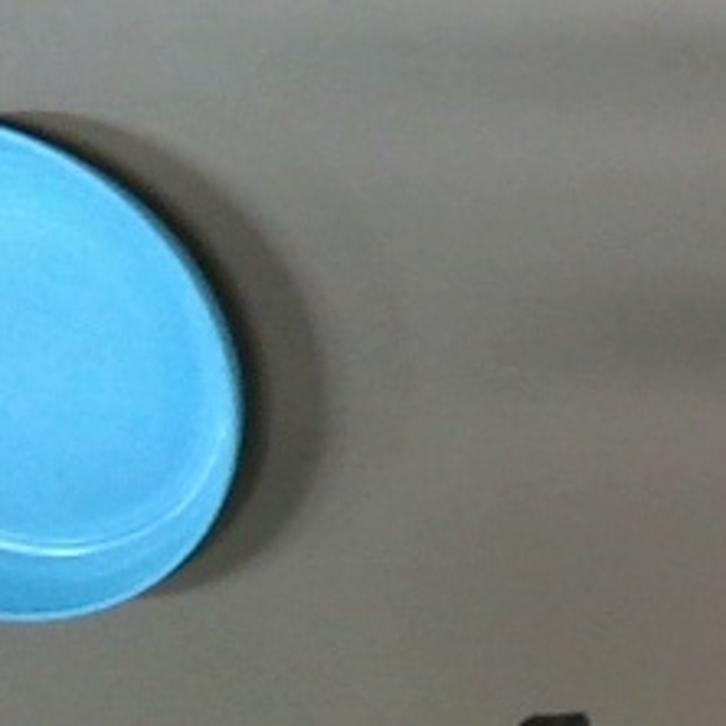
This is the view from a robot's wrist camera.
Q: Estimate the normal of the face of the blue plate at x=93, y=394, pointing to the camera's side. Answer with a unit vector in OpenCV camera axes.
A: [-0.54, 0.29, -0.79]
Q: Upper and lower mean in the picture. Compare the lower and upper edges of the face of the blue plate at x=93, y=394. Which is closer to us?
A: upper
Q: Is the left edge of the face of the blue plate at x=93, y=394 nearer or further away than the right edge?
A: further away
